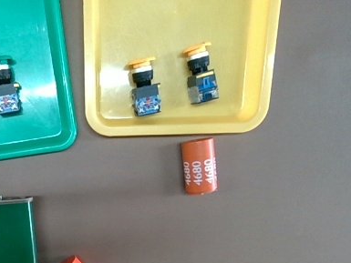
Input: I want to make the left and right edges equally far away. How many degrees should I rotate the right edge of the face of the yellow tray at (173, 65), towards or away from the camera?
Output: Turn it towards the camera by 17 degrees
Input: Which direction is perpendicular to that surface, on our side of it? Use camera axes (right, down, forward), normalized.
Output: [0.30, 0.01, -0.95]
